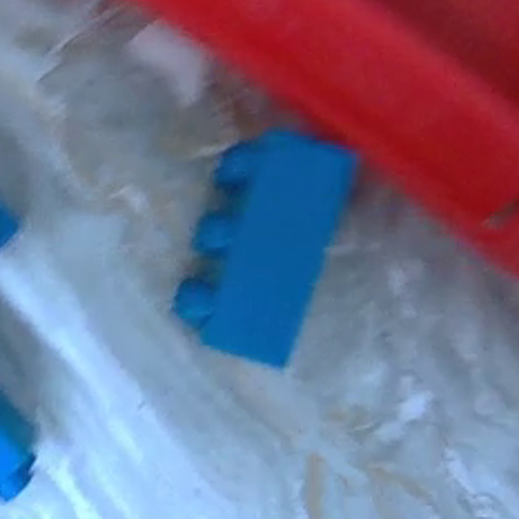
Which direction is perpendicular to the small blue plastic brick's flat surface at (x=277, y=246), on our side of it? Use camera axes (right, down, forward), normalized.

x=0.19, y=0.03, z=-0.98

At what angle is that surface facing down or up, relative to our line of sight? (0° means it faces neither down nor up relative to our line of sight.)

1° down

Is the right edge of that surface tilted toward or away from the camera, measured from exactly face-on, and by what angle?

12° away

